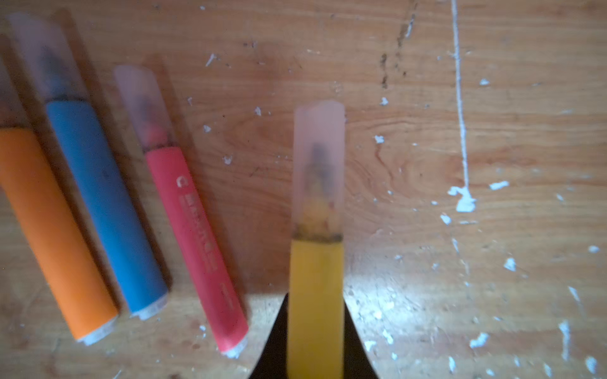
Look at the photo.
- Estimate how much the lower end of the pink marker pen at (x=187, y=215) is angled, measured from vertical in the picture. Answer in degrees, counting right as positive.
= 21
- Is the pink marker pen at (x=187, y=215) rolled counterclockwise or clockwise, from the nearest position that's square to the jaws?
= counterclockwise
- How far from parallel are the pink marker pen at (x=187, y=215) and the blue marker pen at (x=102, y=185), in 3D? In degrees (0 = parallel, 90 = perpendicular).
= 1°
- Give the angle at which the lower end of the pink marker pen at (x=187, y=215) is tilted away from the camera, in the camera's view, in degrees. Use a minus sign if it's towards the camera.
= 2
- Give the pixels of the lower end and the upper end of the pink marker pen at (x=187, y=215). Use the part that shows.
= (x=240, y=354) and (x=129, y=64)
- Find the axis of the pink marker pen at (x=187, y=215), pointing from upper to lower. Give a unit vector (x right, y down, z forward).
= [0.34, 0.94, 0.10]
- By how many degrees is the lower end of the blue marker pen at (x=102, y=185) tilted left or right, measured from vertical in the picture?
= right by 21°
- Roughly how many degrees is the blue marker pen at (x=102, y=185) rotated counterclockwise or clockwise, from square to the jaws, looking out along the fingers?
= counterclockwise by 21°
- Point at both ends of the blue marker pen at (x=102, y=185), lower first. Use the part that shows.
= (x=151, y=316) and (x=37, y=15)
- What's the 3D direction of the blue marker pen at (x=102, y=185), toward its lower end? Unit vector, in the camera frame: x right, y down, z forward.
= [0.33, 0.94, 0.08]
